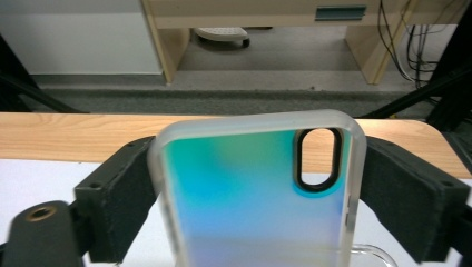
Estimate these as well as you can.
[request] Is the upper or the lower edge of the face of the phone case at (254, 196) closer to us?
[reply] upper
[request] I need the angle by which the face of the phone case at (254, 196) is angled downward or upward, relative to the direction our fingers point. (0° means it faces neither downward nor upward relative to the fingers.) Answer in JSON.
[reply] {"direction": "down", "degrees": 3}
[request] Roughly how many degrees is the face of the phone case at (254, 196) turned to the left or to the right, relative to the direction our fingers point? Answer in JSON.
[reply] {"direction": "left", "degrees": 1}
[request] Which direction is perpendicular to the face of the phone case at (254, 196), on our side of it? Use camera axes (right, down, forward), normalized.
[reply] [-0.01, 0.36, -0.93]
